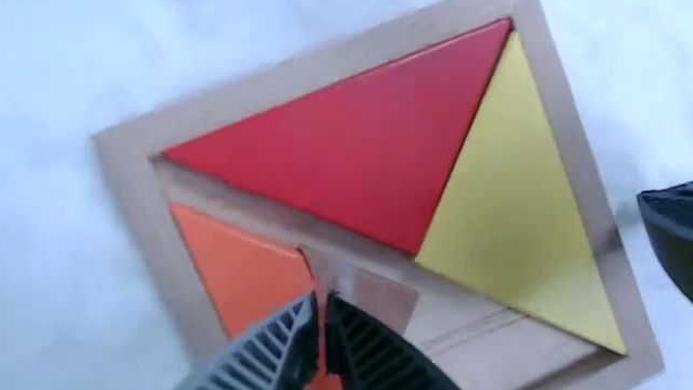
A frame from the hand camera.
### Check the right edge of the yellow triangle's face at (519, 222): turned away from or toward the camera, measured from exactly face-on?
away

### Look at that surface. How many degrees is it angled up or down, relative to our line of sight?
3 degrees down

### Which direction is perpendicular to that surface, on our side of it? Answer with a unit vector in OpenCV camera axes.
[0.16, -0.01, -0.99]

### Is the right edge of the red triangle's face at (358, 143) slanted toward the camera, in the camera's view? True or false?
false

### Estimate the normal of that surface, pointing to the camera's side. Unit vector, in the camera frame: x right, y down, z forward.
[0.13, -0.02, -0.99]

